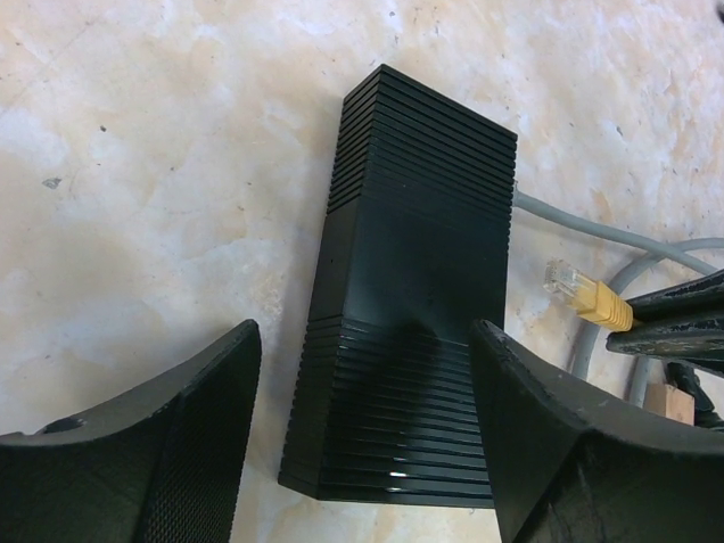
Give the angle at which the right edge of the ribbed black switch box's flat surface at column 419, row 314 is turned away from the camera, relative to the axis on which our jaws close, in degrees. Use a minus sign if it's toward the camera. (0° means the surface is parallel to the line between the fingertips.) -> 28
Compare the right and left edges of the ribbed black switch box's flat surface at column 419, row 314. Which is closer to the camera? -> The left edge.
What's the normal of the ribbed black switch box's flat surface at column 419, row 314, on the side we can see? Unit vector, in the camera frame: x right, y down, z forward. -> [0.46, -0.17, -0.87]
